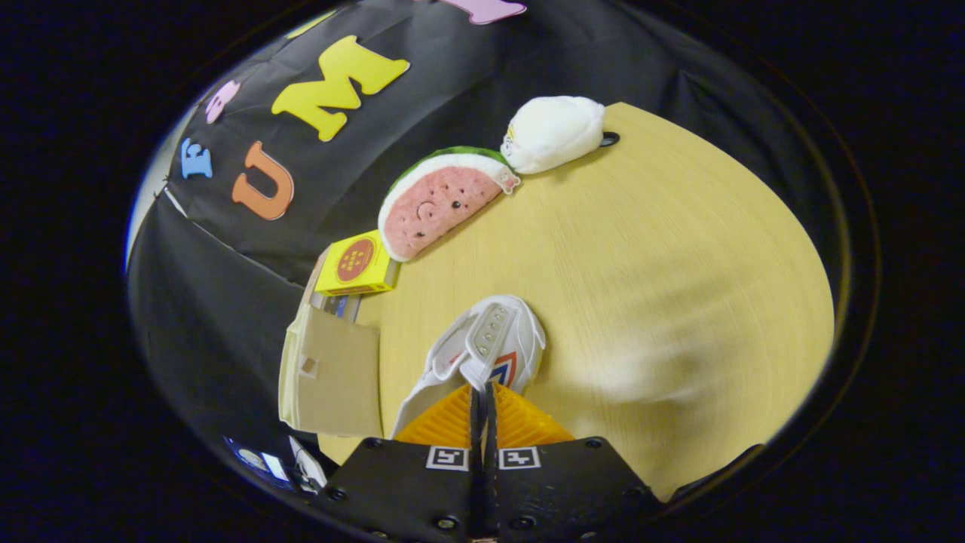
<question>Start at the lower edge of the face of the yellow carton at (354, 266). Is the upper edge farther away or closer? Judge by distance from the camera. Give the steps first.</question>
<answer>Normal (right, down, forward): x=-0.32, y=-0.47, z=-0.82
Result: Farther away</answer>
